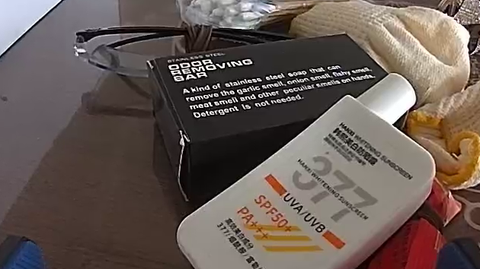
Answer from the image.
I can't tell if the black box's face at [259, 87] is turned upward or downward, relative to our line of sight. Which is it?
Upward.

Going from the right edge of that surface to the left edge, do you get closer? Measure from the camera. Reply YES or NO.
YES

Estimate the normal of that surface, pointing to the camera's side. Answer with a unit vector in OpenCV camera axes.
(0.08, -0.71, -0.70)

